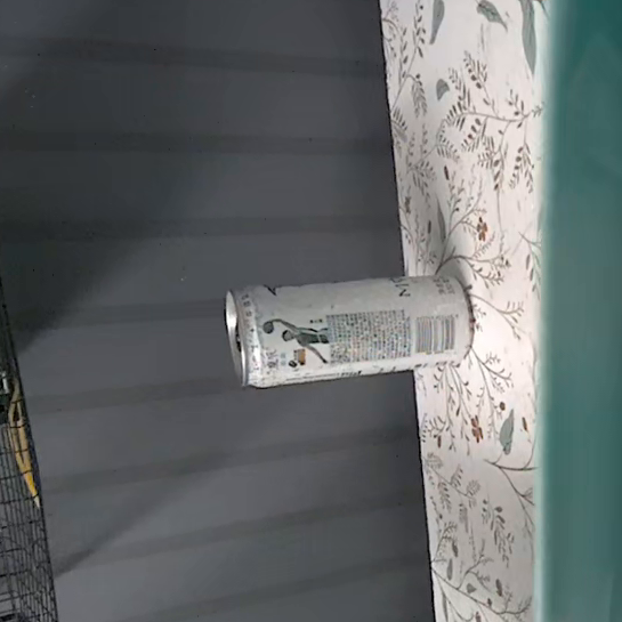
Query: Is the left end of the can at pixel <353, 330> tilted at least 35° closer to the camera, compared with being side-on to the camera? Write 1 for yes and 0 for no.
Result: 0
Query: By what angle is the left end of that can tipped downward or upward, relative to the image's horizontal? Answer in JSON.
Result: {"direction": "down", "degrees": 5}
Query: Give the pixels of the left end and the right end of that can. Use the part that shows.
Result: <228, 340> and <470, 320>
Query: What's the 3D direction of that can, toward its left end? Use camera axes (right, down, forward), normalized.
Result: (-0.97, 0.09, -0.22)
